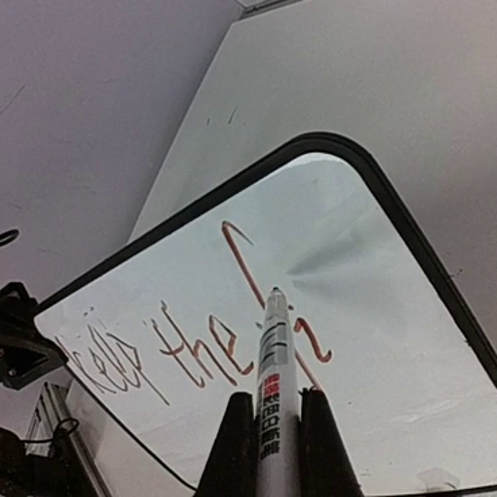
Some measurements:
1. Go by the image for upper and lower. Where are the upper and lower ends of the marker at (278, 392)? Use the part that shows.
(277, 288) and (278, 496)
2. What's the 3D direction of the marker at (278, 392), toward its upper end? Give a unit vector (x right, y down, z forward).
x=0.06, y=-0.22, z=0.97
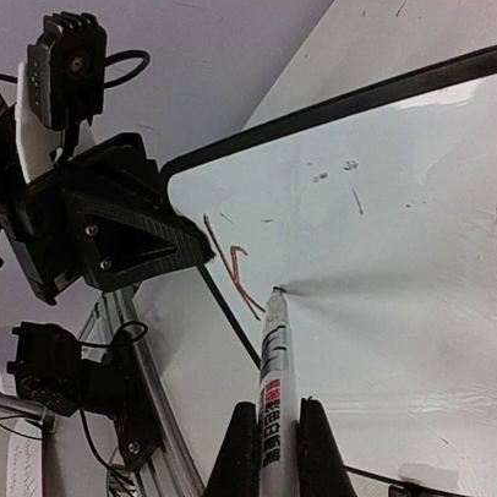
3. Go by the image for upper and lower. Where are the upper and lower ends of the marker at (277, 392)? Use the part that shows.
(276, 288) and (277, 496)
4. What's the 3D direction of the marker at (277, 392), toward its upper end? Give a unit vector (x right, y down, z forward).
x=0.06, y=-0.33, z=0.94
